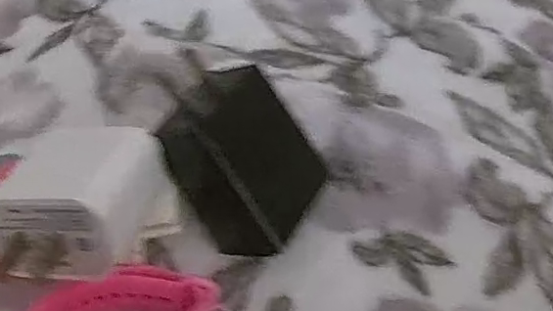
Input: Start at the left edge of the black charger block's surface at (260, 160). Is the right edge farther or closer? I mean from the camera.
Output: Farther.
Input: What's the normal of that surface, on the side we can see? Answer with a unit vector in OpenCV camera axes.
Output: x=0.71, y=-0.11, z=-0.69
